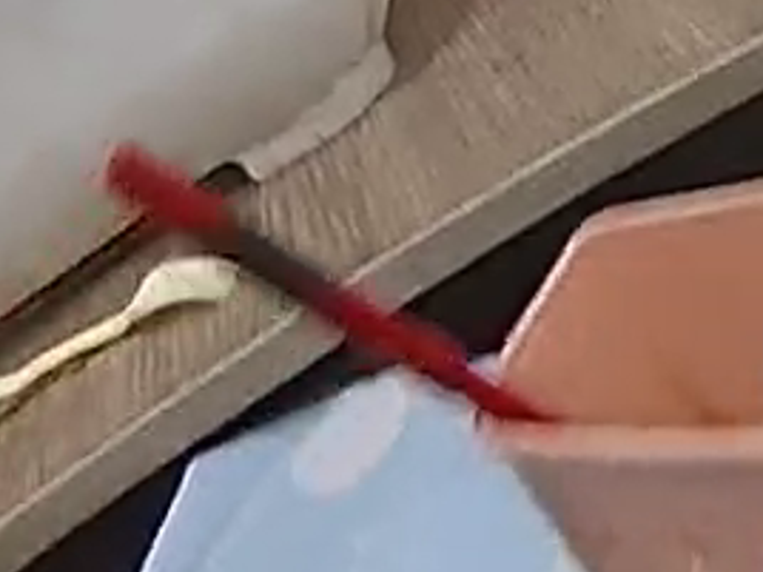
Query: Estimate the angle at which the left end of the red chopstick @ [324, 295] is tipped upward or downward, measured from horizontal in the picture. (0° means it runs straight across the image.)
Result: 32° upward
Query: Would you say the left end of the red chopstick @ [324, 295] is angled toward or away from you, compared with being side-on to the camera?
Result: toward me
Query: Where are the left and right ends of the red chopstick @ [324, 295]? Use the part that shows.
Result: [108, 157] and [548, 427]
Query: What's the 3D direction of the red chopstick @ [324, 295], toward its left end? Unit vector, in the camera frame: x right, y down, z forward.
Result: x=-0.81, y=-0.46, z=-0.37
